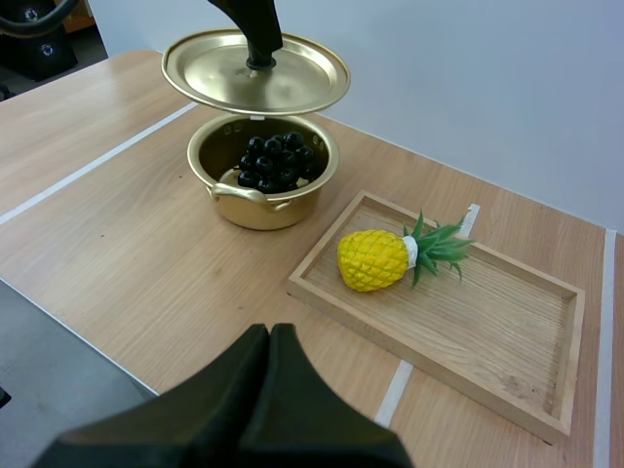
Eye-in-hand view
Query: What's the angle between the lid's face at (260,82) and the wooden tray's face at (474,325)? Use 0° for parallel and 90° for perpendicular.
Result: 5 degrees
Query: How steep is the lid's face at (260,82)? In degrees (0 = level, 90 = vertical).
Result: 5 degrees
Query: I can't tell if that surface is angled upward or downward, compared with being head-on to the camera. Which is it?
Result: up
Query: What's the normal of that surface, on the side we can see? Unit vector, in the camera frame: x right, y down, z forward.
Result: x=0.14, y=-0.61, z=-0.78
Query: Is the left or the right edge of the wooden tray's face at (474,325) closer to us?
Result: the left edge
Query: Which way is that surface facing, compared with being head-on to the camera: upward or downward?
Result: up
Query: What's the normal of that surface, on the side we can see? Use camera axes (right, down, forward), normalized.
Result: x=0.07, y=-0.66, z=-0.75
